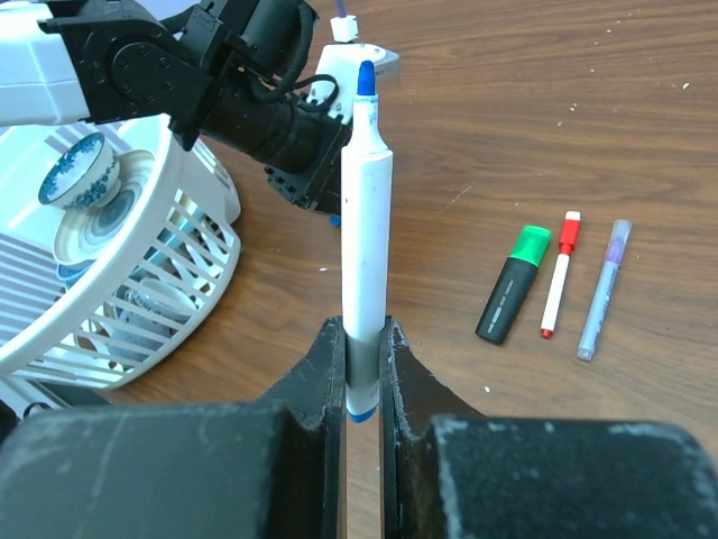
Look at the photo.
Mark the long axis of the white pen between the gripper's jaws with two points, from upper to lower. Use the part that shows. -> (369, 61) and (360, 421)
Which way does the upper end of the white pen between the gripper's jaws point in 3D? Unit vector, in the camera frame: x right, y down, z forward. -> [0.02, -0.88, -0.47]
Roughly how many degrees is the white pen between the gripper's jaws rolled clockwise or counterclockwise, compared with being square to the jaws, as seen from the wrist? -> 2 degrees clockwise
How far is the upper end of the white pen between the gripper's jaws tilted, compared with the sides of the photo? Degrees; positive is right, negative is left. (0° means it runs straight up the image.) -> 1
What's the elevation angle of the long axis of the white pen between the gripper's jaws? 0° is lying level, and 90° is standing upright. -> 48 degrees
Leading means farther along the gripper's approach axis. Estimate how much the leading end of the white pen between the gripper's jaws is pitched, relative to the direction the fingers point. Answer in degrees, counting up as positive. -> 68
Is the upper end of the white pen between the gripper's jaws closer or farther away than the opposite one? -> closer
